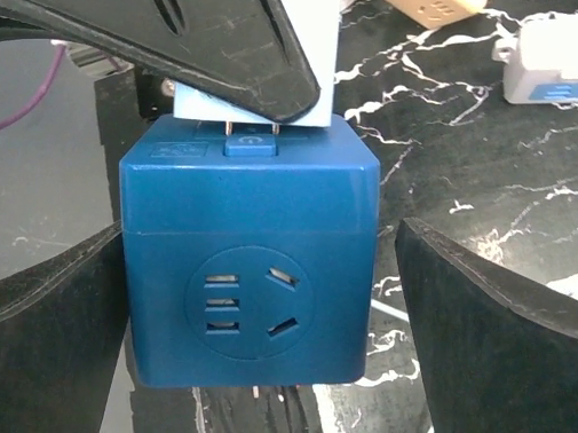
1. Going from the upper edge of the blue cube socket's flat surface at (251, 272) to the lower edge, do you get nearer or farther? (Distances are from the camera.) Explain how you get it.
Normal (right, down, forward): [0.08, 0.33, -0.94]
Result: farther
